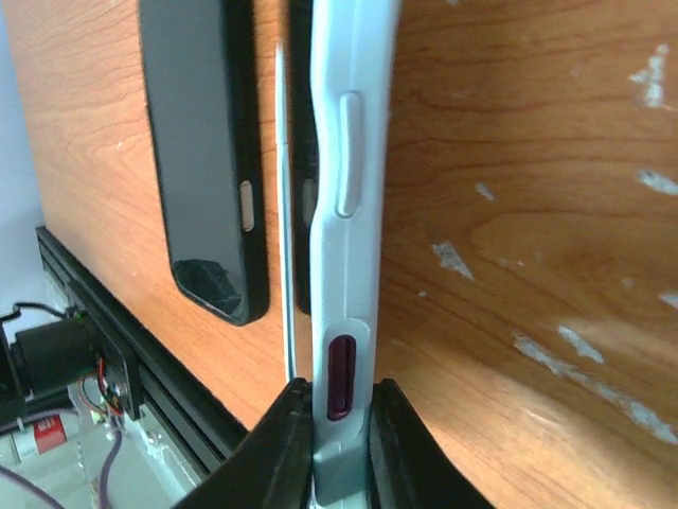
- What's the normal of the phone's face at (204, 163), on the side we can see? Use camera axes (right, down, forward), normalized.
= (-0.70, 0.22, -0.68)
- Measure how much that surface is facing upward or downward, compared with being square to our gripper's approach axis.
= 11° upward
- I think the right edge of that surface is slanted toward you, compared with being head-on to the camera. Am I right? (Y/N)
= Y
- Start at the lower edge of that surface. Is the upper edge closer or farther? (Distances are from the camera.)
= closer
